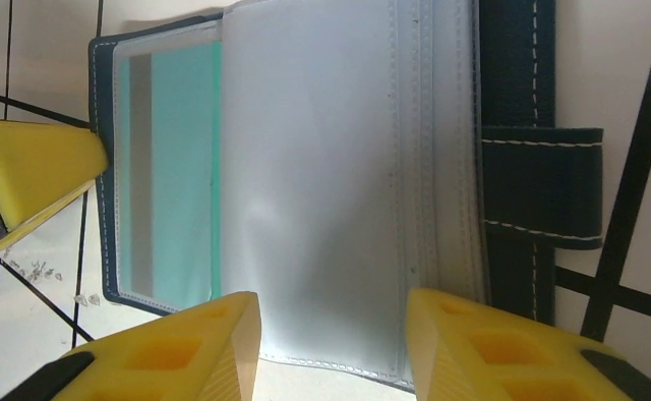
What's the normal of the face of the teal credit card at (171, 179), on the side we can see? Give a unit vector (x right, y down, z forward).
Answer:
[-0.55, 0.10, -0.83]
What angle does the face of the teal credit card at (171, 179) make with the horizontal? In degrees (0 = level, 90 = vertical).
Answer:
0°
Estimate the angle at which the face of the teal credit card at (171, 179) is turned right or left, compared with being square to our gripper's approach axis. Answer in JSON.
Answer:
{"direction": "left", "degrees": 35}
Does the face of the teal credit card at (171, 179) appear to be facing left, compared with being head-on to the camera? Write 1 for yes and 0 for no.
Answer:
1
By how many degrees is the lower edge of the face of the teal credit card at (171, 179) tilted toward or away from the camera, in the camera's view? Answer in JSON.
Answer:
{"direction": "away", "degrees": 5}
